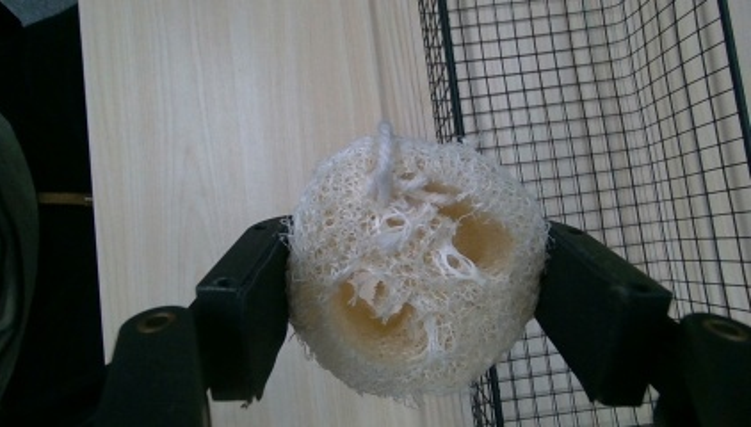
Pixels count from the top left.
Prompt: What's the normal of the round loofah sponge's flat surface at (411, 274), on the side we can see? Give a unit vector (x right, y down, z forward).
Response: x=0.03, y=0.17, z=-0.99

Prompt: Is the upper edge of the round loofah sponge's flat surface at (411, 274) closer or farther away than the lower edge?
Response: closer

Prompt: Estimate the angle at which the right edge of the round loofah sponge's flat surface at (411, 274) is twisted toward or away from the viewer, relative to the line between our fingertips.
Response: away from the viewer by 1°

